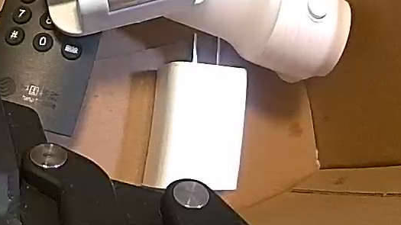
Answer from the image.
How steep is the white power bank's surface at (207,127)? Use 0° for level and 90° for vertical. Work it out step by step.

Normal (right, down, forward): (0.45, -0.12, -0.89)
Up: (0.48, -0.07, -0.87)
Result: 4 degrees

